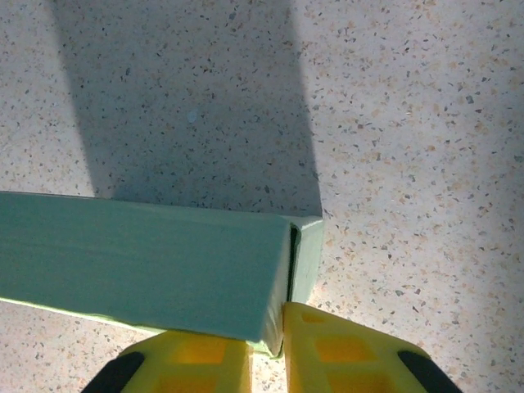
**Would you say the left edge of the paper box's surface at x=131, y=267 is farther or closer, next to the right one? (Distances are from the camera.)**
farther

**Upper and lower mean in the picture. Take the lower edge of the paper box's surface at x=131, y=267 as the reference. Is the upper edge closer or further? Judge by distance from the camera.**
further

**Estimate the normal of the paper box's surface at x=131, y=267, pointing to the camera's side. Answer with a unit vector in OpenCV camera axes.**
(-0.12, -0.73, -0.67)

